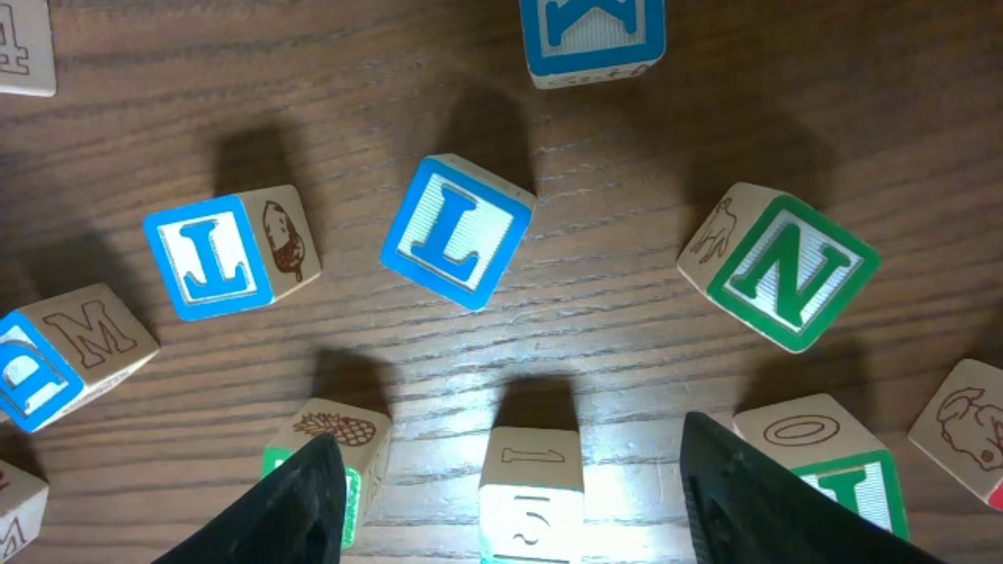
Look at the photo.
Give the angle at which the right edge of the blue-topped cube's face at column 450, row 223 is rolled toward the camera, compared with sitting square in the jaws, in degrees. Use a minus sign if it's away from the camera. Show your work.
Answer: Normal (right, down, forward): x=-0.09, y=0.24, z=-0.97
Line between the fingertips: x=1.00, y=0.01, z=0.00
Result: 6
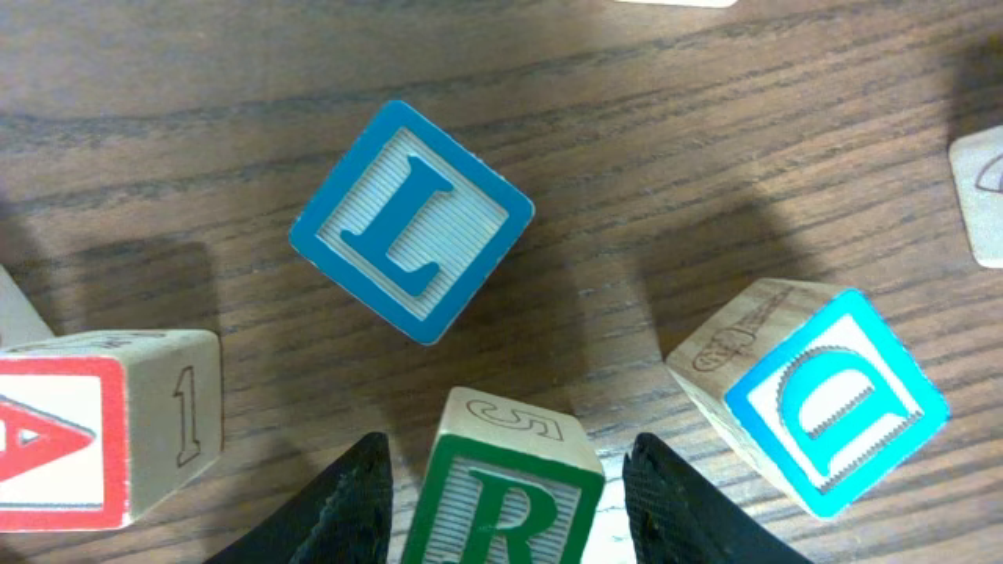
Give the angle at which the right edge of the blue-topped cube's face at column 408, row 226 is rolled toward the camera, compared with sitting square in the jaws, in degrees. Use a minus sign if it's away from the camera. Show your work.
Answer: Normal (right, down, forward): x=0.02, y=0.05, z=-1.00
Line between the fingertips: x=1.00, y=0.01, z=-0.01
Result: -2
